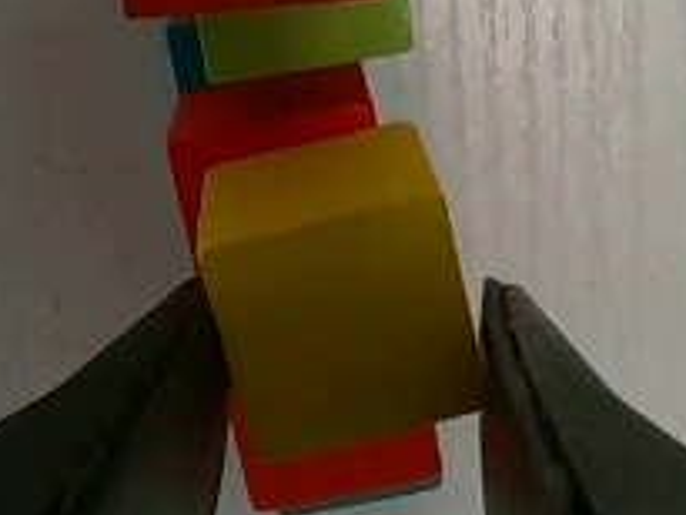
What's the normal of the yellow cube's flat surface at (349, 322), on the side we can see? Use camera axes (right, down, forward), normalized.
[0.07, 0.35, -0.93]
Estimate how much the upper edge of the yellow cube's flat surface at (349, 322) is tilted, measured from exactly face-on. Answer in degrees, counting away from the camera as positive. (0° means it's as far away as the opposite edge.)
-23
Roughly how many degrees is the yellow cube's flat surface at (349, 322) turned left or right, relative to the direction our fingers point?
Right by 9 deg.
